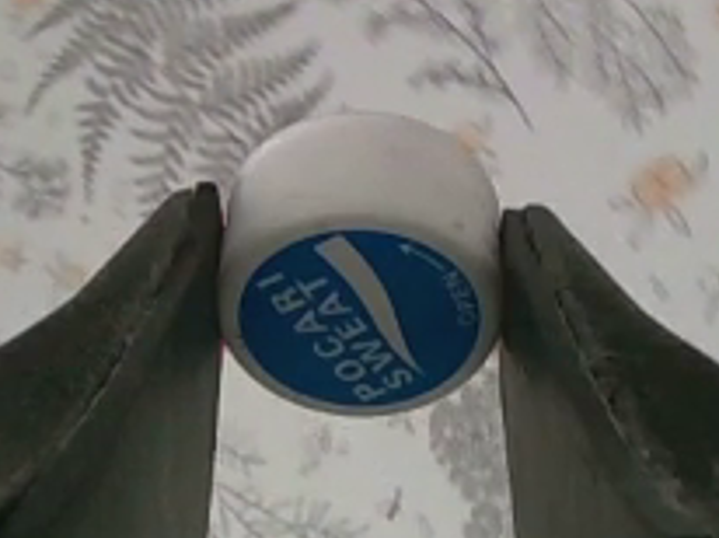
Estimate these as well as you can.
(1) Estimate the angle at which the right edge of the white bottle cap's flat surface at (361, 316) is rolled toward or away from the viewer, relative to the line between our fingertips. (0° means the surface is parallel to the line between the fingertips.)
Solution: Toward by 1 degree
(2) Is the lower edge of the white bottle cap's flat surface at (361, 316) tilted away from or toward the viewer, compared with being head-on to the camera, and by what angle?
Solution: Away by 44 degrees
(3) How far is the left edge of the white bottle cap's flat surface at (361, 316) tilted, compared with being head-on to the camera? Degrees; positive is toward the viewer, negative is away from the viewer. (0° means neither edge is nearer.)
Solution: -2
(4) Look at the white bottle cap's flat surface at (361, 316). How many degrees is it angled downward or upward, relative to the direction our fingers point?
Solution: Up by 16 degrees
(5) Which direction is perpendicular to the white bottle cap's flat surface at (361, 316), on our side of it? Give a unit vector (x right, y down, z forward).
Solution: (-0.03, 0.68, -0.74)
